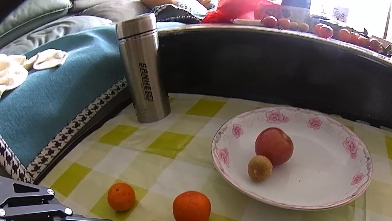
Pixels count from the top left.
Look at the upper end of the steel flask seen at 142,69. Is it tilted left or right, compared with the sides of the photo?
Left
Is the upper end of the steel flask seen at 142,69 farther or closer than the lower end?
Closer
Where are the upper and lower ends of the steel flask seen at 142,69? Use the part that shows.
134,17 and 154,122
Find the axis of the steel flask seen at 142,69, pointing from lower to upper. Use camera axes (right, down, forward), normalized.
(-0.13, -0.91, -0.40)
